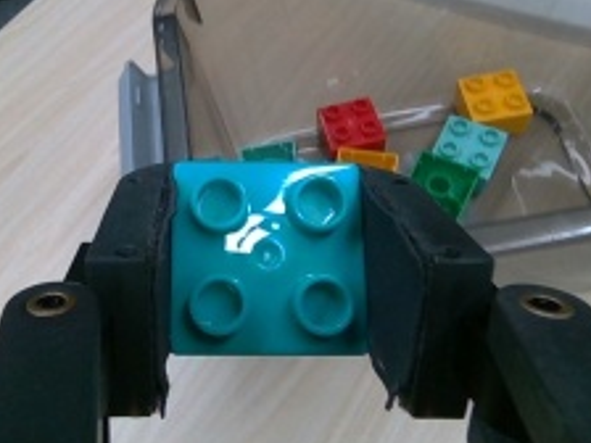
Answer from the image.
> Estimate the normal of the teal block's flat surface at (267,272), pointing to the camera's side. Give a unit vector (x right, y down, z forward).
(0.15, -0.12, -0.98)
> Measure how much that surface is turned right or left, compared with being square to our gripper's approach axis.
0°
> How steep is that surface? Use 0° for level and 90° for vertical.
23°
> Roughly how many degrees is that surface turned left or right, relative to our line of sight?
6° right
